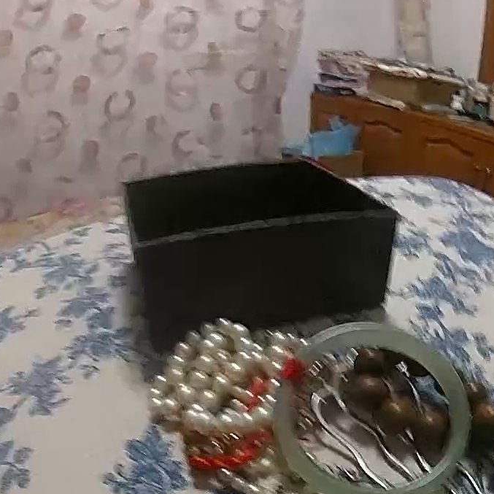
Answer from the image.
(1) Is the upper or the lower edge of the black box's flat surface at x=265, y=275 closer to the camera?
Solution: The upper edge
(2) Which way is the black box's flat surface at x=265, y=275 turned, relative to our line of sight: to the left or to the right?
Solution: To the right
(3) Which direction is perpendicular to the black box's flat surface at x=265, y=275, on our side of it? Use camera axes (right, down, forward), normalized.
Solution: [0.28, 0.39, -0.88]
